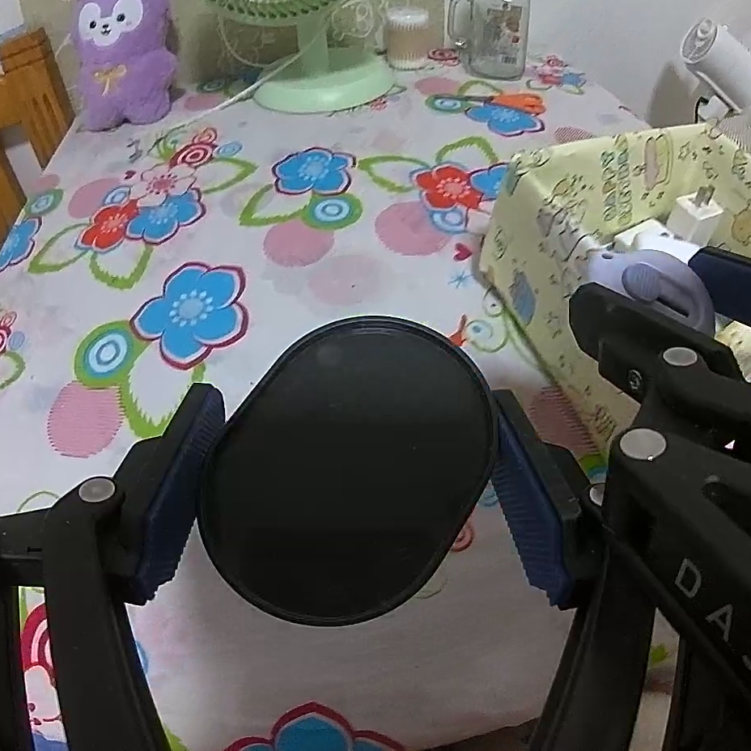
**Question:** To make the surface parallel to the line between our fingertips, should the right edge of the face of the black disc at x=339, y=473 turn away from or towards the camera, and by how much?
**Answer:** Turn it 2 degrees away from the camera.

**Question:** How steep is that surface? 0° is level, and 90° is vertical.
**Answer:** 8 degrees.

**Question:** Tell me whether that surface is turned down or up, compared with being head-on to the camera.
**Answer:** Up.

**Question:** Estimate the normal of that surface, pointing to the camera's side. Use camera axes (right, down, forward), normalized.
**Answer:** x=0.02, y=-0.45, z=-0.89

